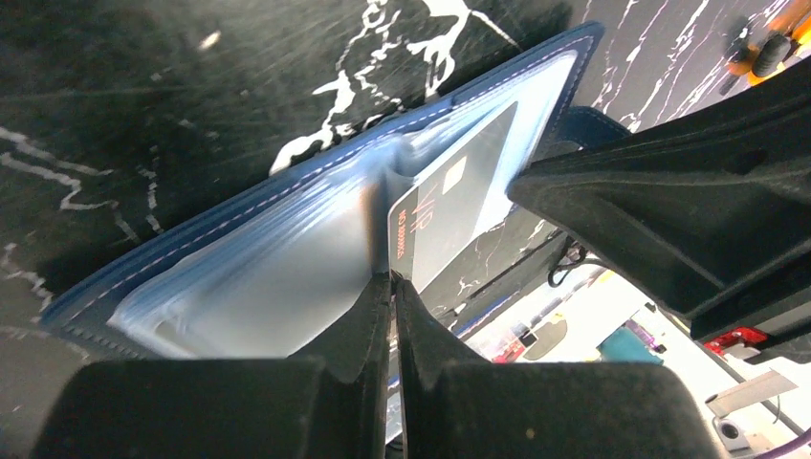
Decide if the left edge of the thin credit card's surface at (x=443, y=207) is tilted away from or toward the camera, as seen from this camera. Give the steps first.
Normal (right, down, forward): [0.69, 0.61, -0.39]
Result: toward the camera
